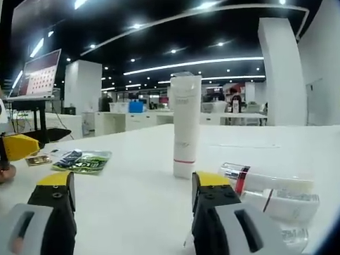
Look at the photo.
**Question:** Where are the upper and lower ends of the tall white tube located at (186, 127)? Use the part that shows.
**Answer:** (185, 76) and (182, 177)

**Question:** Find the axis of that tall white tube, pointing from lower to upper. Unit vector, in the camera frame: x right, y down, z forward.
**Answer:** (0.02, -0.99, -0.11)

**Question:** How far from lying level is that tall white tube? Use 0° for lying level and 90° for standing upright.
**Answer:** 87°

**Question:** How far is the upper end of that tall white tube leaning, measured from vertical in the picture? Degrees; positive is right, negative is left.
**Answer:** 2

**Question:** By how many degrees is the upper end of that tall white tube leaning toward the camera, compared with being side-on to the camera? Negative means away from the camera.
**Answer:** 7

